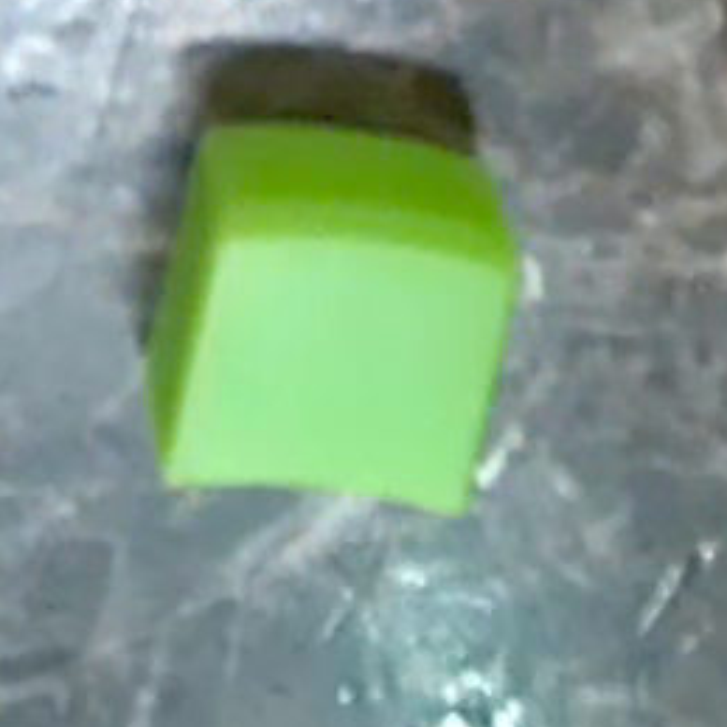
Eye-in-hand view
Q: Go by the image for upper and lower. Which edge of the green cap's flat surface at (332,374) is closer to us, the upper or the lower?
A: the upper edge
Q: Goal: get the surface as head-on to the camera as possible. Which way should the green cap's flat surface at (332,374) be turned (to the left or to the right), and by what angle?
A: turn it to the left by 14°
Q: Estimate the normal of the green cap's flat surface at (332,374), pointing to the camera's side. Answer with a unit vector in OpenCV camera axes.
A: x=0.19, y=0.67, z=-0.72
